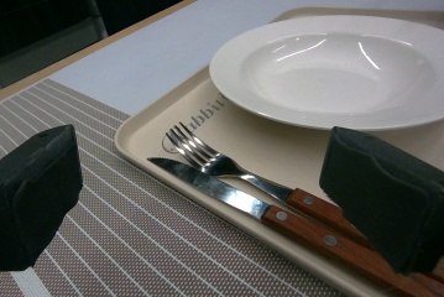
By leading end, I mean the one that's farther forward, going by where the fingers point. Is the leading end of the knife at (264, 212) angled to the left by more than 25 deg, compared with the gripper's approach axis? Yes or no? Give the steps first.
Ends: left (150, 155); right (431, 295)
Axis, right to left (right, down, forward): (-0.80, -0.30, 0.52)
Fingers: (-0.14, -0.32, 0.94)
Result: yes
